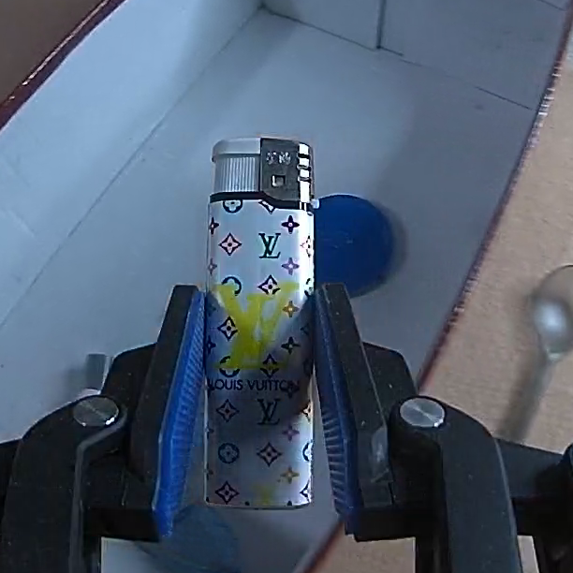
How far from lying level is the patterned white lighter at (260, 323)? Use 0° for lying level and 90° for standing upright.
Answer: 15°
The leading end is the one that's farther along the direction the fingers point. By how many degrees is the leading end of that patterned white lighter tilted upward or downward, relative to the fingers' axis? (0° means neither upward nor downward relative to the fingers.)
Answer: 57° upward
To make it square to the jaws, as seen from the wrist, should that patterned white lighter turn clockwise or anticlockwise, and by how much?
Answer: Turn it 1° clockwise
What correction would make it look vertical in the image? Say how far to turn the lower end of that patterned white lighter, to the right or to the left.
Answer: Turn it 1° to the left
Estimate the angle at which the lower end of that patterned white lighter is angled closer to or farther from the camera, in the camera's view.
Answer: 1° closer to the camera
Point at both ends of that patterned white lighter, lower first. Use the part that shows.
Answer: (262, 508) and (257, 138)
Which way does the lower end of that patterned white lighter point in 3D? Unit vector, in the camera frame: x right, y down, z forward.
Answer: [0.02, 1.00, -0.09]
